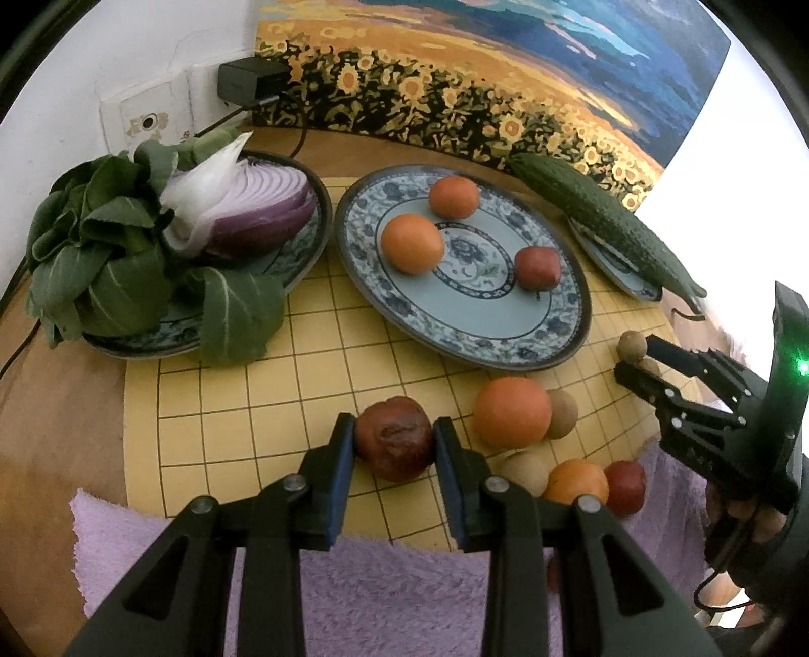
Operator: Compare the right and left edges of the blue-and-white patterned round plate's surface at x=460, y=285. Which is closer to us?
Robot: the left edge
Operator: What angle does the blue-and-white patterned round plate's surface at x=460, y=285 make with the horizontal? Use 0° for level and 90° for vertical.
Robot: 2 degrees
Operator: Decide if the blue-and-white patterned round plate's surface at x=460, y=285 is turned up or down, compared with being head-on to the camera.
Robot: up
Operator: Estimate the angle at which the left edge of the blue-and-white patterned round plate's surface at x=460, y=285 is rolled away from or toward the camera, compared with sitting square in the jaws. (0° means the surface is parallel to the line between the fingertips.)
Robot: toward the camera by 12 degrees
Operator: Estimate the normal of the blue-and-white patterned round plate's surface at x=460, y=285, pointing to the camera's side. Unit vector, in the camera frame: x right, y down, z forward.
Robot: x=0.27, y=-0.52, z=-0.81
